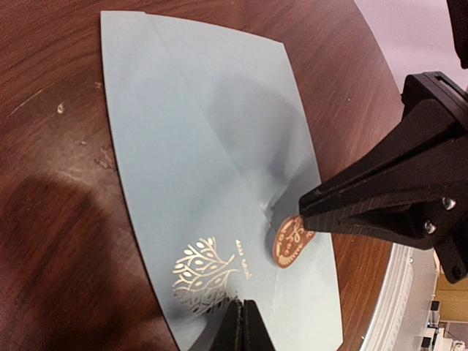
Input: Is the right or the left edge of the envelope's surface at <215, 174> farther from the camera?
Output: right
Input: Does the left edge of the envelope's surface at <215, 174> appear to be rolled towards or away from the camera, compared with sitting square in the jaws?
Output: towards
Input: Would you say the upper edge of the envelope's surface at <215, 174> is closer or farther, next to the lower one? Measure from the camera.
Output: farther
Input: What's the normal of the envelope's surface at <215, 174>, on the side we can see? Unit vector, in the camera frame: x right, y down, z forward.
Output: [0.61, -0.14, -0.78]
